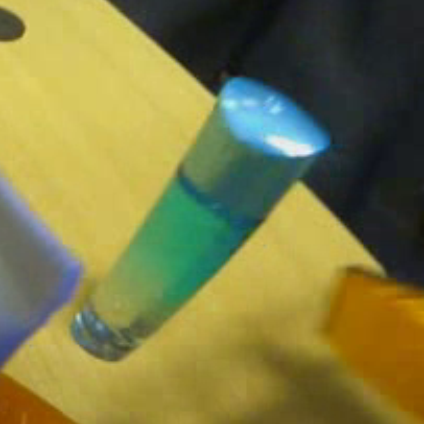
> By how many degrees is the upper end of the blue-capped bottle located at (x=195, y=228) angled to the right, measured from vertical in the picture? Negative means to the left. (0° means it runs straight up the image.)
38
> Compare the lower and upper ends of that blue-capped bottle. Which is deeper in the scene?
The lower end
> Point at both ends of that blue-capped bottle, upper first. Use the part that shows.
(x=287, y=96) and (x=88, y=351)
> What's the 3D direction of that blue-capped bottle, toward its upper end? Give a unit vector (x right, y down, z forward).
[0.44, -0.63, -0.64]
